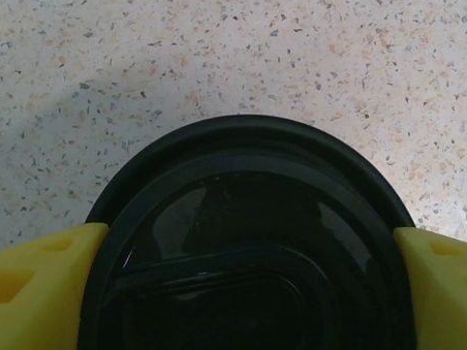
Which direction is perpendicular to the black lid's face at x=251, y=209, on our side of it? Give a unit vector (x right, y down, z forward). [-0.04, 0.11, -0.99]
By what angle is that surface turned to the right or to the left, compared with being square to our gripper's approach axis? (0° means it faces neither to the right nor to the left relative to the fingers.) To the right by 1°.
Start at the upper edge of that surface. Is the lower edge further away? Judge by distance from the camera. Yes.
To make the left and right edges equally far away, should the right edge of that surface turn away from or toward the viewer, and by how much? 0°.
